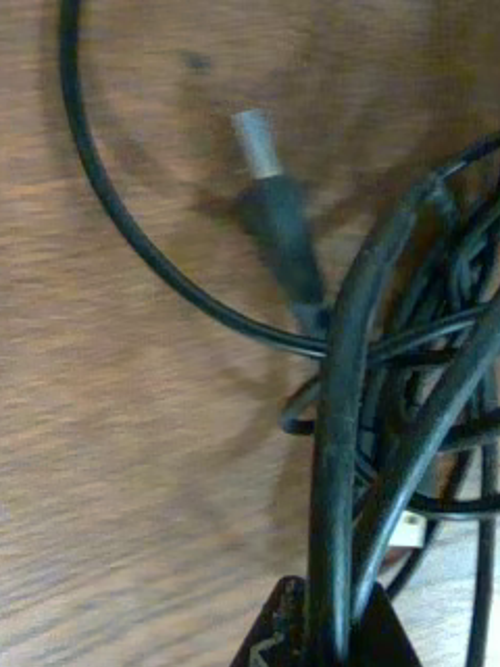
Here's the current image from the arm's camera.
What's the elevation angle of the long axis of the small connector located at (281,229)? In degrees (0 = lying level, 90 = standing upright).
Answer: 1 degree.
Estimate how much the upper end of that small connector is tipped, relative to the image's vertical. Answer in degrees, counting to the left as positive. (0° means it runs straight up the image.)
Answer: 18
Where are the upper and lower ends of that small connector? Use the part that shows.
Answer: (243,112) and (317,338)
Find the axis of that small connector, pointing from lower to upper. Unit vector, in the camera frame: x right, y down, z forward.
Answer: x=-0.33, y=-0.93, z=-0.19
